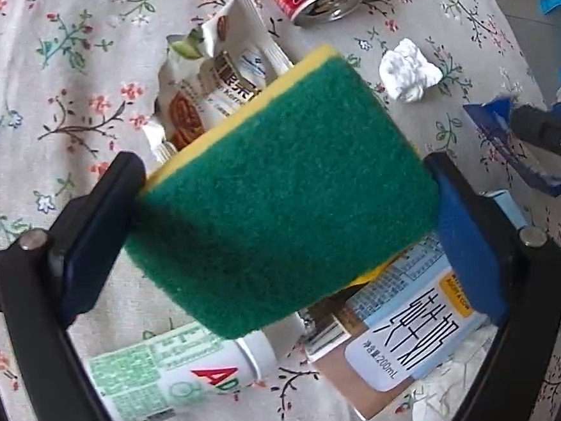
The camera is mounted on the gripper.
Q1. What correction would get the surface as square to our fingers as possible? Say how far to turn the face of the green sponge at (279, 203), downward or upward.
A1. Turn it downward by 15 degrees

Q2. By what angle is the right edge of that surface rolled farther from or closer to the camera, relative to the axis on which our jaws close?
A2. 0 degrees

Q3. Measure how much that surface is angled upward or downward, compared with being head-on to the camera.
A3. Downward by 22 degrees

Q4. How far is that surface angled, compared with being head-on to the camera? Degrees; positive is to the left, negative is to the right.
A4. -1

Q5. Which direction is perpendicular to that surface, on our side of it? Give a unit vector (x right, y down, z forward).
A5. (0.02, 0.39, -0.92)

